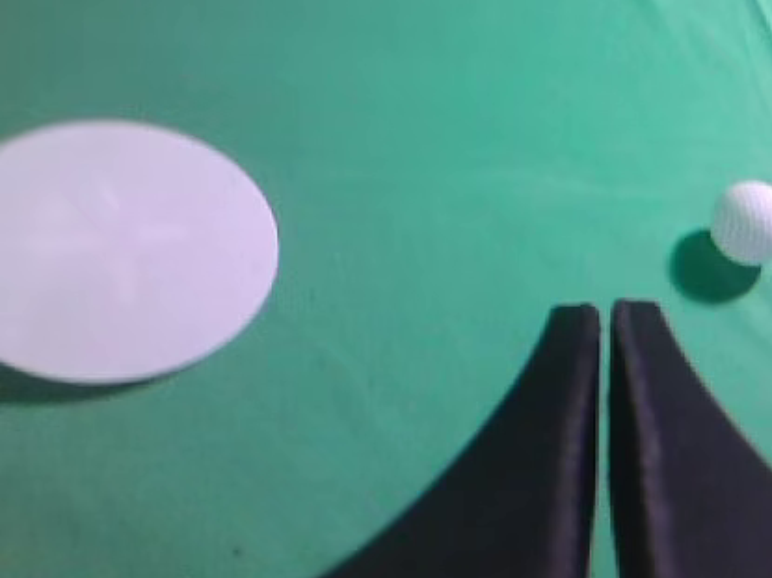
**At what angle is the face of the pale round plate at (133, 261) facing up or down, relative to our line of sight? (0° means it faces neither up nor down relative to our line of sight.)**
35 deg up

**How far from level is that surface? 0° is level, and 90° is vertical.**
6 deg

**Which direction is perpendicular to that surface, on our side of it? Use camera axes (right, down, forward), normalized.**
x=0.21, y=-0.54, z=-0.81

